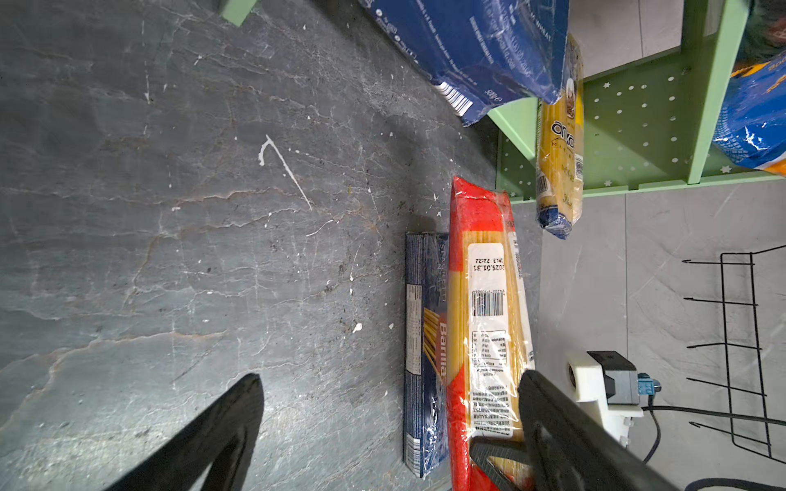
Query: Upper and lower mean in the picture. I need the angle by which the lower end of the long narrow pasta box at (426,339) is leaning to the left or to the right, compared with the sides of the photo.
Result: 1 degree to the left
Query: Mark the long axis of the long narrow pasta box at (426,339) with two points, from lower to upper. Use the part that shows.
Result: (423,477) and (428,232)
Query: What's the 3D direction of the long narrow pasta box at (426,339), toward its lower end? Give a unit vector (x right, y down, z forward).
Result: [-0.03, 1.00, -0.02]
